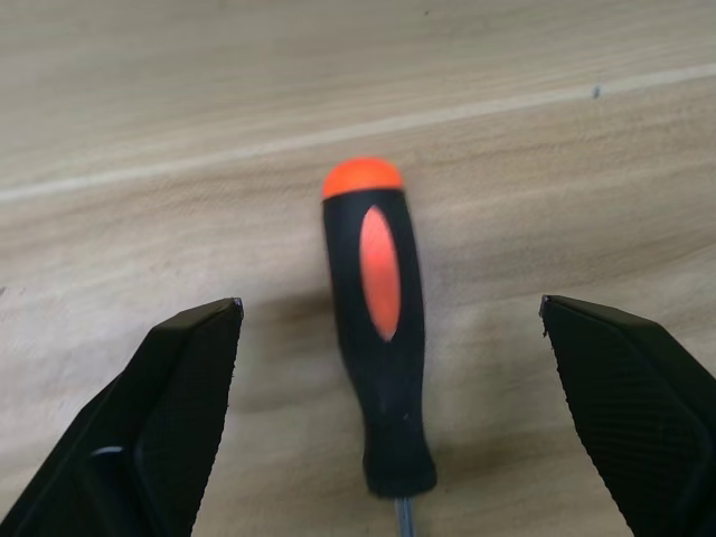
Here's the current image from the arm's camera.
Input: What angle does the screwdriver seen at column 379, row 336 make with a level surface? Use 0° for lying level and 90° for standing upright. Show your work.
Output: Ends: lower column 409, row 535; upper column 353, row 159
Axis, upper to lower (right, down, forward): x=0.15, y=0.99, z=-0.03
Up: x=-0.01, y=-0.15, z=-0.99
Result: 7°
